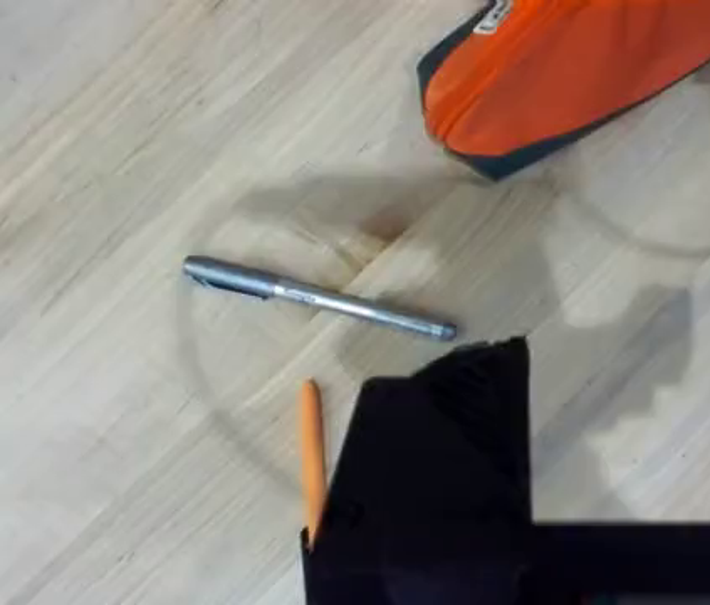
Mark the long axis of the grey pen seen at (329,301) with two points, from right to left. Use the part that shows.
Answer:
(456,333) and (183,263)
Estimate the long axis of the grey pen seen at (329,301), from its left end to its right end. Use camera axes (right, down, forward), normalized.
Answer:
(0.97, 0.26, -0.05)
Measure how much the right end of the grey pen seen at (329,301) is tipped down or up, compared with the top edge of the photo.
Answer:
Down by 14°
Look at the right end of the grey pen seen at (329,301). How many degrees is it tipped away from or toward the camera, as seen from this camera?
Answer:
Toward the camera by 5°
